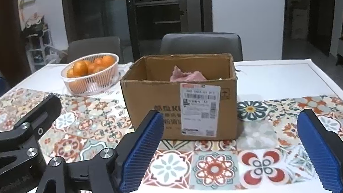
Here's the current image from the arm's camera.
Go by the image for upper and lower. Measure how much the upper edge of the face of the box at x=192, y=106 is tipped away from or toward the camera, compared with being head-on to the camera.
35 deg toward
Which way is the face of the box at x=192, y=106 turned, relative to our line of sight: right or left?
Left
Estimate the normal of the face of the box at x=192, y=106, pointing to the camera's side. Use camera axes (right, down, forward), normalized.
(-0.21, 0.53, -0.82)
